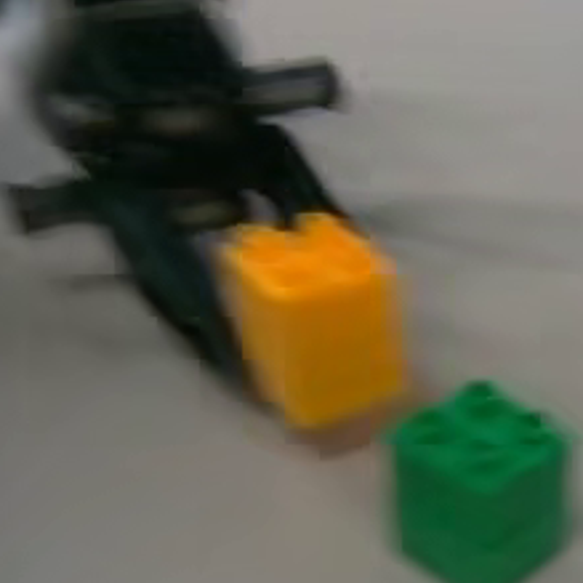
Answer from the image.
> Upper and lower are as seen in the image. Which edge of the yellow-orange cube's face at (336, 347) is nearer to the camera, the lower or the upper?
Upper
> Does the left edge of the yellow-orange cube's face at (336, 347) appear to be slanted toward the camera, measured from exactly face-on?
Yes
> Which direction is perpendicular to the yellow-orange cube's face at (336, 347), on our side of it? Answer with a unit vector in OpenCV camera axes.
x=0.42, y=0.45, z=-0.79
